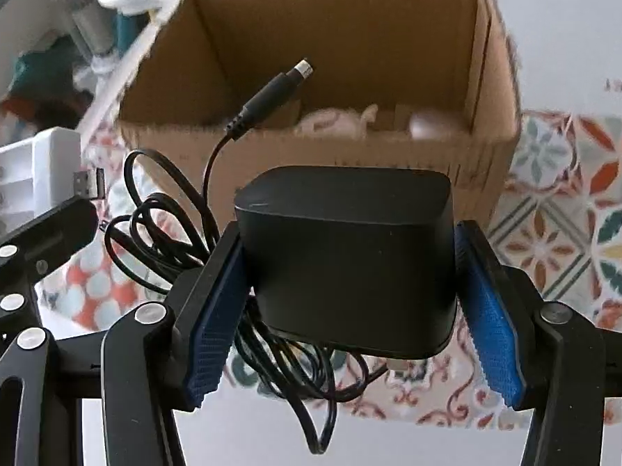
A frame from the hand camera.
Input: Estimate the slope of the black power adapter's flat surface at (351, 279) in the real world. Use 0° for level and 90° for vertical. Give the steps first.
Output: Normal (right, down, forward): x=-0.35, y=0.42, z=-0.84
Up: x=-0.18, y=-0.43, z=-0.89
Result: 52°
